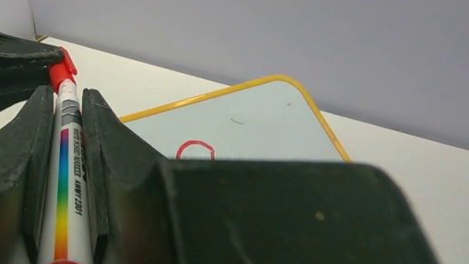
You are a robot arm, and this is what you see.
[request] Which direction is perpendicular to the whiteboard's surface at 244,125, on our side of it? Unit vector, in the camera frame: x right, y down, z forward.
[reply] (0.35, -0.35, -0.87)
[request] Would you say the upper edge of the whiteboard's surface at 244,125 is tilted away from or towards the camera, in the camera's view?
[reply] Away from the camera
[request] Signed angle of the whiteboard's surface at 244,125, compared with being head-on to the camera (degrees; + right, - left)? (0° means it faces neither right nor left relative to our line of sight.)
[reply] 23
